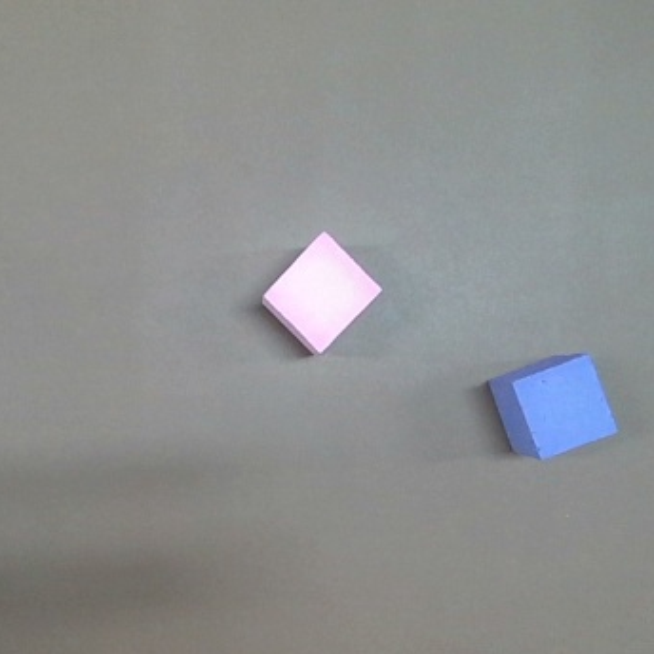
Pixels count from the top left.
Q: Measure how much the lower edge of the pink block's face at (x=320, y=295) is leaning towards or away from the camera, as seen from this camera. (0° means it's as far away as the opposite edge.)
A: 4 degrees towards
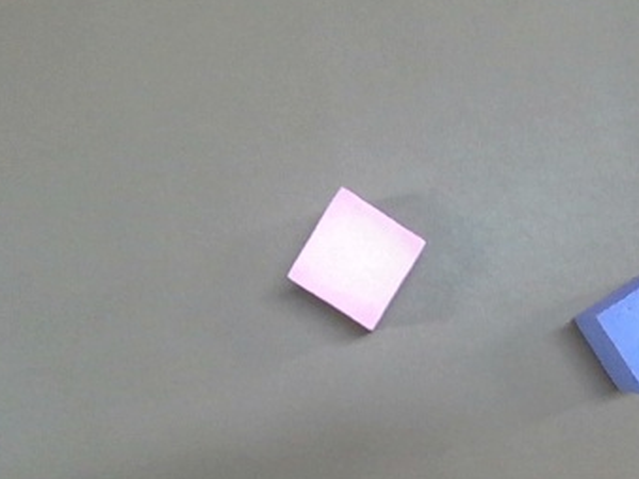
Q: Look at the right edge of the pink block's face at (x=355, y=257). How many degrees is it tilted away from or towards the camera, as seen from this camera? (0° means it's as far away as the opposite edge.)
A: 3 degrees towards
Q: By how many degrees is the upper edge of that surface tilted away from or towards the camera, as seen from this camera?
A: 5 degrees away
